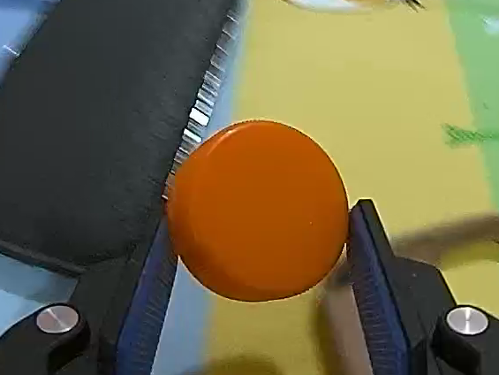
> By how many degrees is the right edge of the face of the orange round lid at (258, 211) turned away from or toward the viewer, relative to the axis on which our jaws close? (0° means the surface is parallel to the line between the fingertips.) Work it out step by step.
Normal (right, down, forward): (0.20, 0.00, -0.98)
Line between the fingertips: (1.00, 0.01, 0.00)
Result: Away by 12 degrees.
